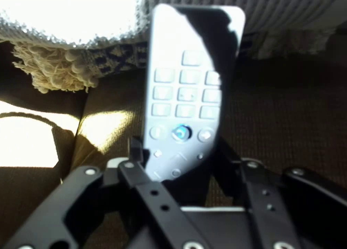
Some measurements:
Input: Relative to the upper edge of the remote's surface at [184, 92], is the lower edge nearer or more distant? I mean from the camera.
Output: more distant
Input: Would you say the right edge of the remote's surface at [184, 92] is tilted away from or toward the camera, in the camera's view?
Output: away from the camera
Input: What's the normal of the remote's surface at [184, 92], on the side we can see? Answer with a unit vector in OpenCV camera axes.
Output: [0.16, 0.31, -0.94]
